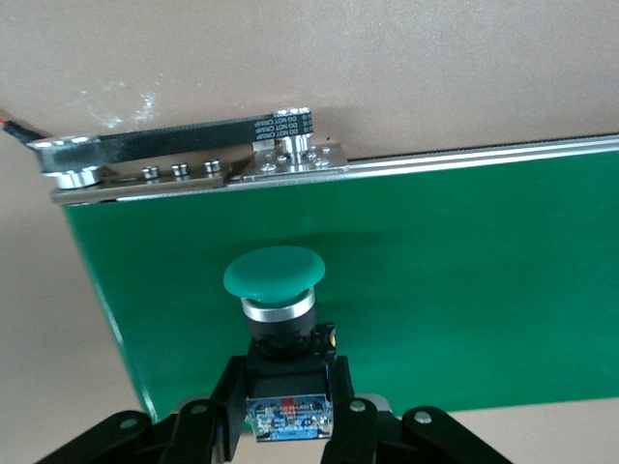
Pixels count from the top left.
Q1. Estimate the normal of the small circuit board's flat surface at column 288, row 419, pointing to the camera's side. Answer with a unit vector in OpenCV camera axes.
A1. x=-0.03, y=0.32, z=-0.95

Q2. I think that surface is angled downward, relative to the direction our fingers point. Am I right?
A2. yes

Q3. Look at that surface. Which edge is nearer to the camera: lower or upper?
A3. the upper edge

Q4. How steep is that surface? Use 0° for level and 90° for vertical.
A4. 4°

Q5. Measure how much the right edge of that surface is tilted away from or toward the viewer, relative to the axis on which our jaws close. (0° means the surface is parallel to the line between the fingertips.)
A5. 2° toward the viewer

